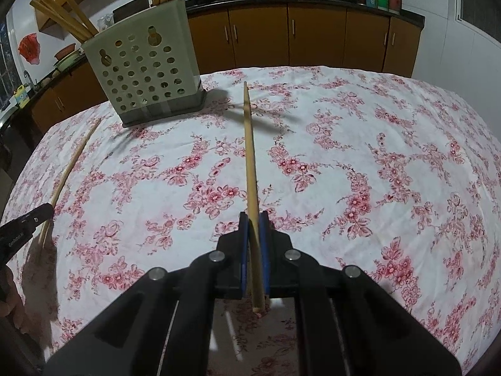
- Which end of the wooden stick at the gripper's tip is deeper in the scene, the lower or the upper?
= the upper end
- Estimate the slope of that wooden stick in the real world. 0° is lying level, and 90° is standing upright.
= 4°
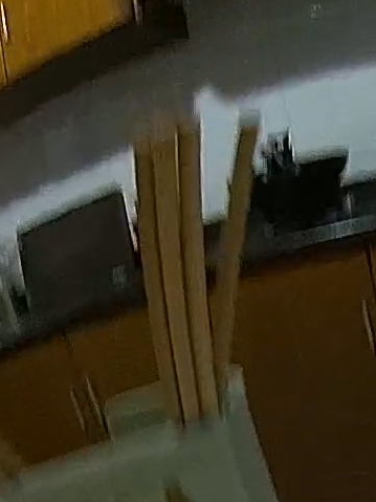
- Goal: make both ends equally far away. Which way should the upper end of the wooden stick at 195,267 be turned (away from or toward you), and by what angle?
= turn it 33° away from me
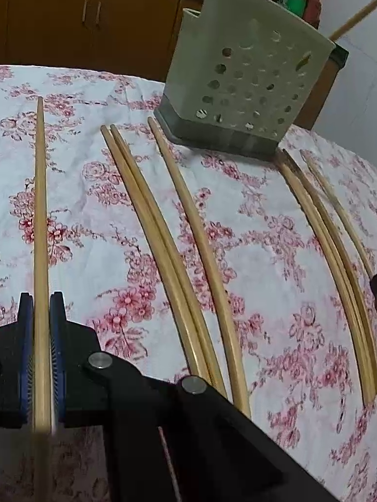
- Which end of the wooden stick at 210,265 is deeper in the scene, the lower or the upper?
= the upper end
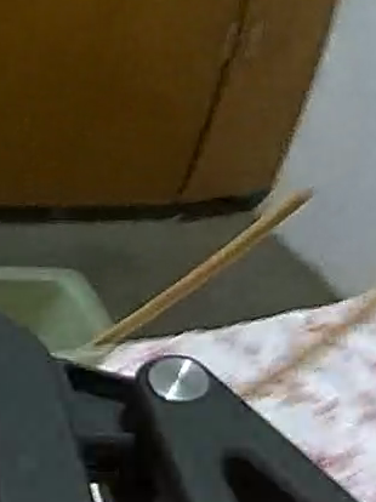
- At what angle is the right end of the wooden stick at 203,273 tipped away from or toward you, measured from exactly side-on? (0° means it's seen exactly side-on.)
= 33° toward me
